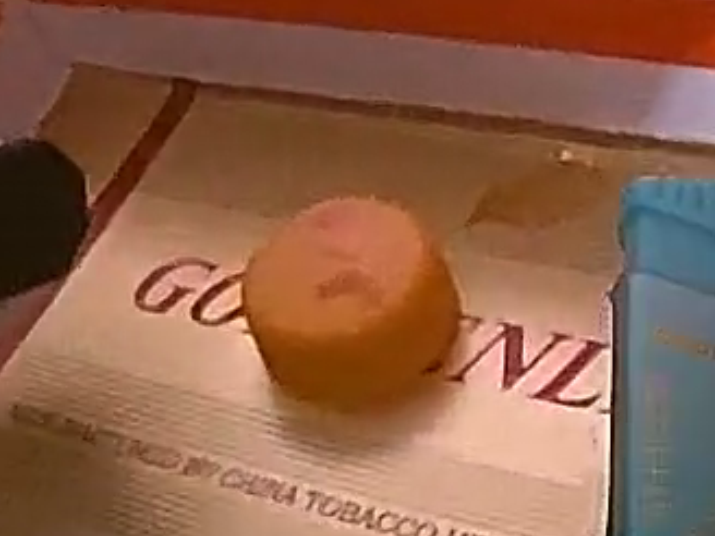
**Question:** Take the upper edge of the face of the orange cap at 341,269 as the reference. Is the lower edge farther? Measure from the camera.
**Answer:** No

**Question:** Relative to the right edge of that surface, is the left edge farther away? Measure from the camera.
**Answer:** Yes

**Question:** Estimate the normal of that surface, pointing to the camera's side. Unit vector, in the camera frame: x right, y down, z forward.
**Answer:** (-0.32, -0.61, -0.73)

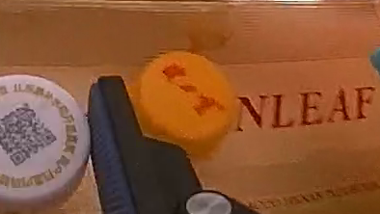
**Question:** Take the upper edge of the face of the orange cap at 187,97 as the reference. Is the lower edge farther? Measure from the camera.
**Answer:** No

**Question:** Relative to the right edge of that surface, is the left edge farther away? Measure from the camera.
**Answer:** No

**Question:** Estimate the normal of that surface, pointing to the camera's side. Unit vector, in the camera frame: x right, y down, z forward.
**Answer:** (0.28, -0.38, -0.88)

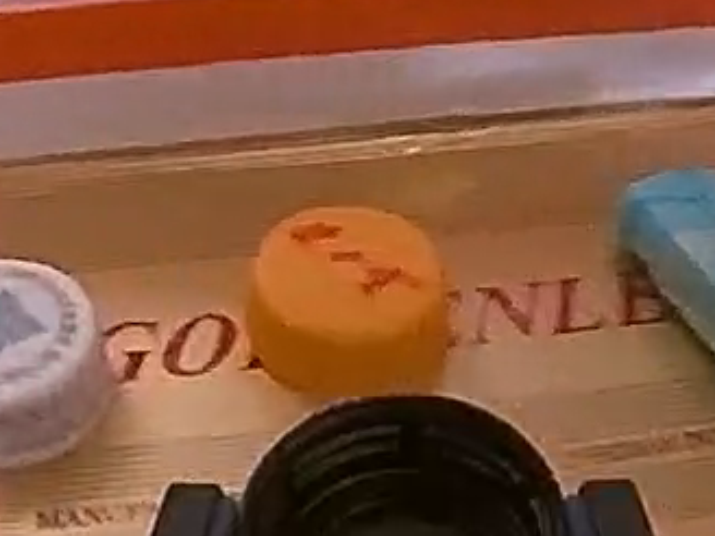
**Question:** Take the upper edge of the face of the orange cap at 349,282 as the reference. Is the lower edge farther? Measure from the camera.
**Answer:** No

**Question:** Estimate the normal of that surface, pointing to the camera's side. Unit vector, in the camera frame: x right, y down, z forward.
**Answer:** (0.01, -0.65, -0.76)

